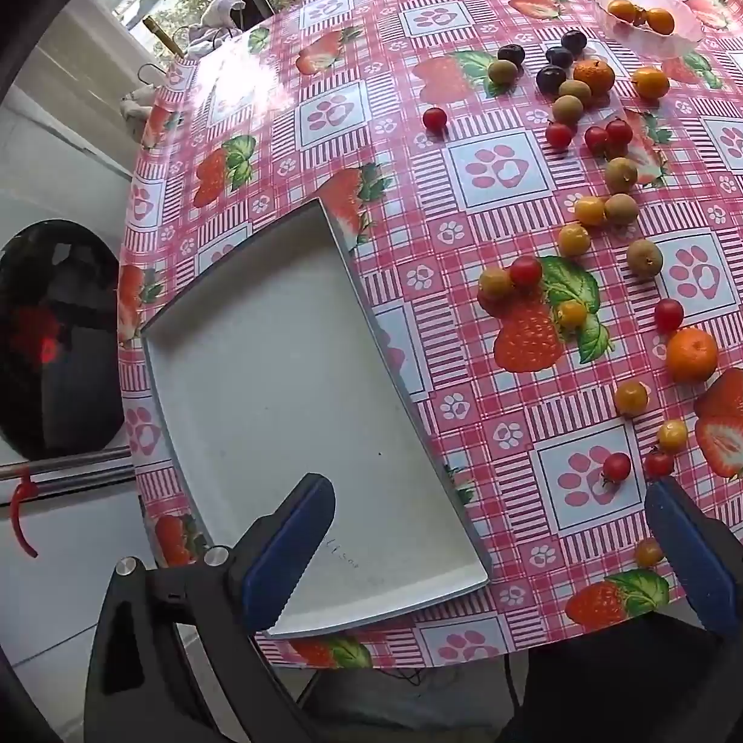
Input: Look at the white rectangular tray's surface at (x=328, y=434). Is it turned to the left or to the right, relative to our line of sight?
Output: Left.
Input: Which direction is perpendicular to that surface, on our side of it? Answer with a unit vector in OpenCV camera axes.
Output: [-0.31, -0.05, -0.95]
